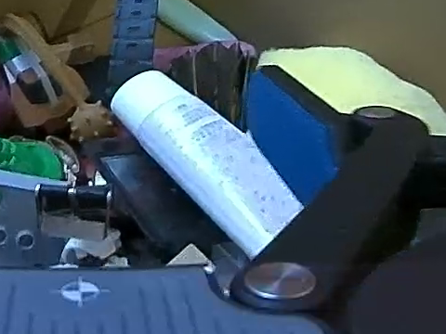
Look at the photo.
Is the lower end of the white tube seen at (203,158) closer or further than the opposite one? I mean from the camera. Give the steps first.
Ends: lower (276,237); upper (129,78)
Axis, upper to lower (right, down, forward): (0.53, 0.57, -0.63)
Result: closer
